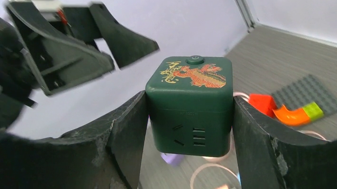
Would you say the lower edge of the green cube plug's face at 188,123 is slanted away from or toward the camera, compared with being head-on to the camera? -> Away
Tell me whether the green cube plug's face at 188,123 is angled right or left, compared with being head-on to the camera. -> Left
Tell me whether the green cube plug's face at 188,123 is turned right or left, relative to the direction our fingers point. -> Left
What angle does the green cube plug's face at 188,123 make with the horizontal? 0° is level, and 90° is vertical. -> 71 degrees
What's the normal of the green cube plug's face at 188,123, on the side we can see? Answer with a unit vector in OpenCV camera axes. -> (-0.27, 0.52, -0.81)
